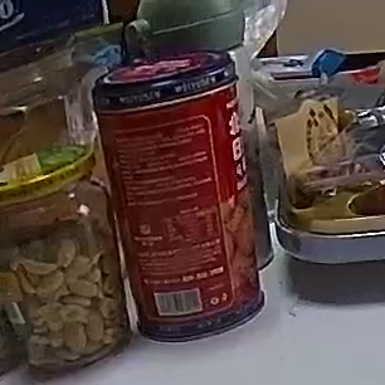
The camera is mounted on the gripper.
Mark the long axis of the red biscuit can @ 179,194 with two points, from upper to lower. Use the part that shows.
155,57 and 207,334
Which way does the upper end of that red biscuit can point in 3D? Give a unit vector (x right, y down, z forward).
[-0.19, -0.93, -0.31]
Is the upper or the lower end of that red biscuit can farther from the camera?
Lower
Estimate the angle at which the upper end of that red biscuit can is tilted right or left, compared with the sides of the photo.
Left by 11°
